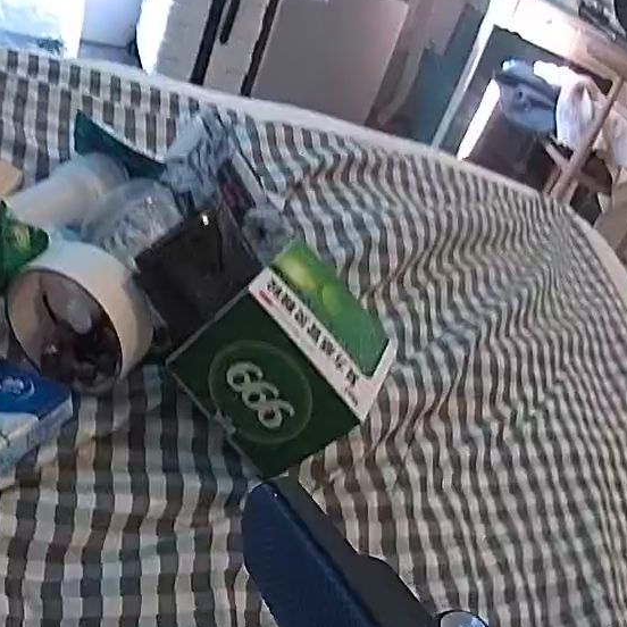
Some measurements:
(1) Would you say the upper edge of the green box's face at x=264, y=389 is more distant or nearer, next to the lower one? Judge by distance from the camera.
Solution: Nearer
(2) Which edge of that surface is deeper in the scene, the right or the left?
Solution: Left
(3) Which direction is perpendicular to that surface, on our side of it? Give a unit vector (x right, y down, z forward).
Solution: x=-0.31, y=0.41, z=-0.86
